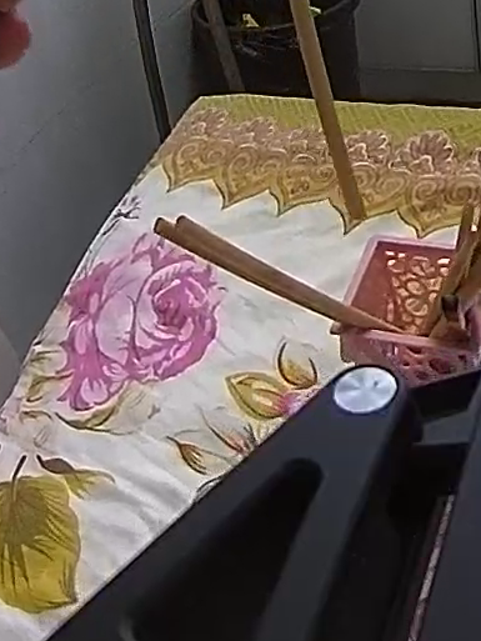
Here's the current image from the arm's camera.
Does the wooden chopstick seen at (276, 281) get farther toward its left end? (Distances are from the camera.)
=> no
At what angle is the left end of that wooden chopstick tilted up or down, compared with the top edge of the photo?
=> 26° up
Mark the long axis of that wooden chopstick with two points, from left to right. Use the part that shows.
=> (157, 217) and (399, 335)
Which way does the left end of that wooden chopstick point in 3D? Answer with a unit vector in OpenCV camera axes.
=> (-0.80, -0.29, -0.53)
